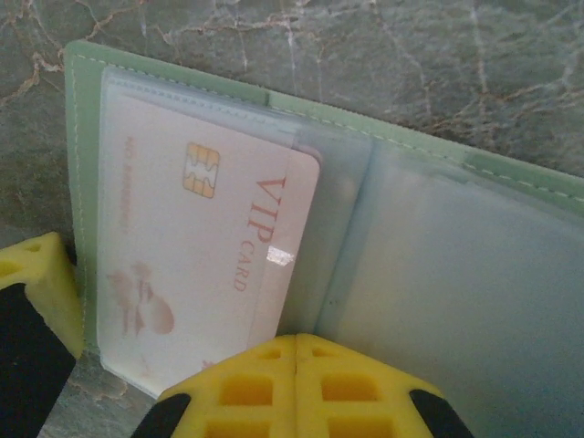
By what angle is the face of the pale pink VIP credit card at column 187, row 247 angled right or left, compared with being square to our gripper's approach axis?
22 degrees left
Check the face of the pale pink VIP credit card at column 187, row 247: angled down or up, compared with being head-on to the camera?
down
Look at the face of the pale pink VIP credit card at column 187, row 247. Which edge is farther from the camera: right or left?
left
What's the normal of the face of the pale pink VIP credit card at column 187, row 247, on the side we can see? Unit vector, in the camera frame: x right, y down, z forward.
x=-0.38, y=0.29, z=-0.88
